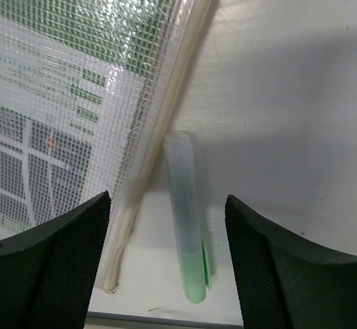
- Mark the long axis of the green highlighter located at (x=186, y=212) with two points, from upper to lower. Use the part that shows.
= (x=175, y=131) and (x=199, y=302)
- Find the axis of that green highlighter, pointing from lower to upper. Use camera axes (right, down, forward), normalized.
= [-0.13, -0.93, -0.35]
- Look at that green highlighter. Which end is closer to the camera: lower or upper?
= the upper end
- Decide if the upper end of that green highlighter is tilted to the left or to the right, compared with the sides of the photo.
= to the left
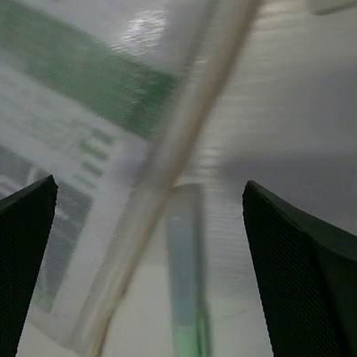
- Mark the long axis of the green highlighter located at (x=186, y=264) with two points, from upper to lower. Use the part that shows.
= (x=183, y=184) and (x=191, y=356)
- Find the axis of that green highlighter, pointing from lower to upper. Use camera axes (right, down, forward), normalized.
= [-0.05, -0.96, -0.27]
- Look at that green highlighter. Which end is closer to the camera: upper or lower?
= the upper end
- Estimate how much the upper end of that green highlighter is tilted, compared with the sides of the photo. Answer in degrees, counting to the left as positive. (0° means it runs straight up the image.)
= 3
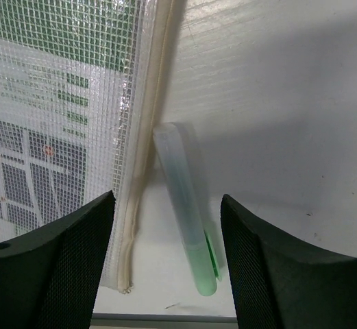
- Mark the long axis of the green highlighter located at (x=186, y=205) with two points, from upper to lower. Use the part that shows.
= (x=161, y=124) and (x=212, y=294)
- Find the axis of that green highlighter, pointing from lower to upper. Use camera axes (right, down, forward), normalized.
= [-0.27, -0.91, -0.32]
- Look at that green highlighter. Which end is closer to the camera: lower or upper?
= the upper end
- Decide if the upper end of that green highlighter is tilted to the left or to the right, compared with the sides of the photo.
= to the left
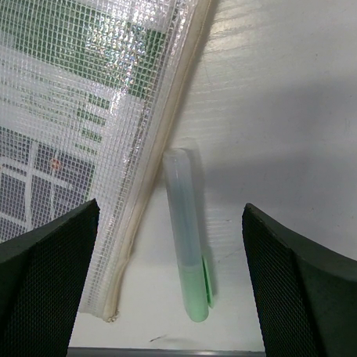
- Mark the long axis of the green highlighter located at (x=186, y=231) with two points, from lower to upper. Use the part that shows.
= (x=200, y=321) and (x=173, y=149)
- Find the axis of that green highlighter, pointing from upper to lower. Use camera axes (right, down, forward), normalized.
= [0.15, 0.96, 0.25]
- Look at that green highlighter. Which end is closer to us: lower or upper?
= the upper end
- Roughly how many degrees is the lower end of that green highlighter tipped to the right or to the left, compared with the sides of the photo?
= to the right by 9 deg
